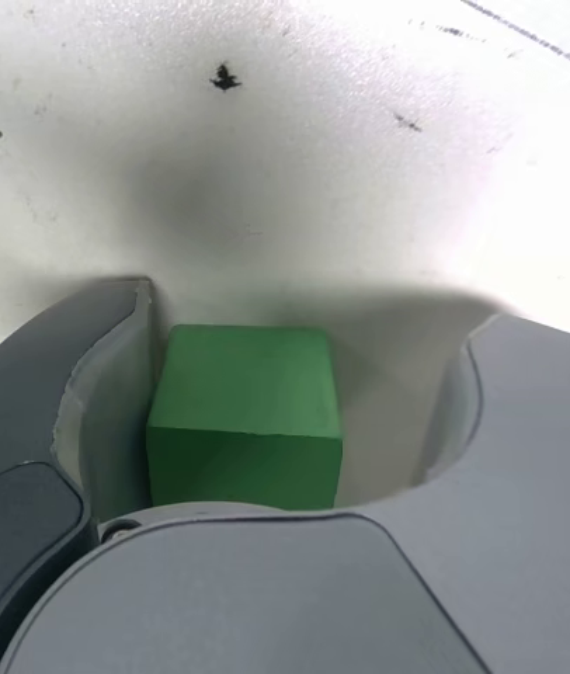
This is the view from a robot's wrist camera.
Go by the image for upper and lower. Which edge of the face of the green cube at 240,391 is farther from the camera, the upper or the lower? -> upper
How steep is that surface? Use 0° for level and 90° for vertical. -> 87 degrees
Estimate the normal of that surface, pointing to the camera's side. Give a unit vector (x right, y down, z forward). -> (0.07, -0.80, -0.59)
